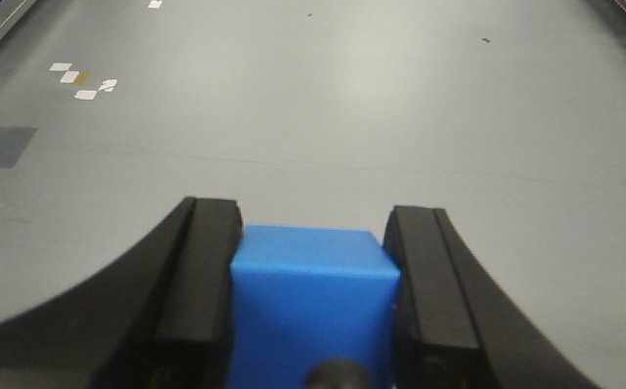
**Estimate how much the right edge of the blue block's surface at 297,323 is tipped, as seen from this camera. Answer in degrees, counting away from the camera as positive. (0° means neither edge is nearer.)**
0

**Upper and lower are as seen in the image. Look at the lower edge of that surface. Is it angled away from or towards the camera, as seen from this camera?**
Away.

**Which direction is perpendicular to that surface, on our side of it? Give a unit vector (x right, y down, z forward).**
x=0.03, y=0.45, z=-0.89

